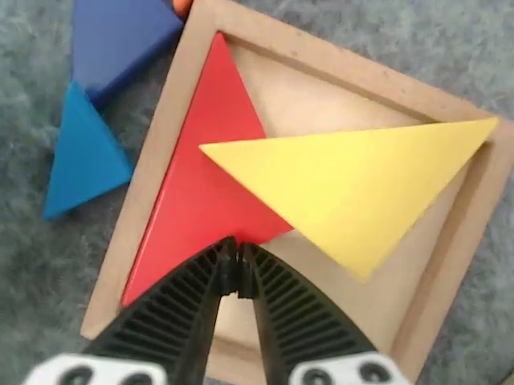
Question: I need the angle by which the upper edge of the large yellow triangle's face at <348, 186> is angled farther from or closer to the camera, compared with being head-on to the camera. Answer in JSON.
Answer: {"direction": "closer", "degrees": 4}

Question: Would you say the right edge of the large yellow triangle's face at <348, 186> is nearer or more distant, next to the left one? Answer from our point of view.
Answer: more distant

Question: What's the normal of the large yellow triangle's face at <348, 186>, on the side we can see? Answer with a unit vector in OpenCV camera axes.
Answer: [0.08, 0.08, -0.99]

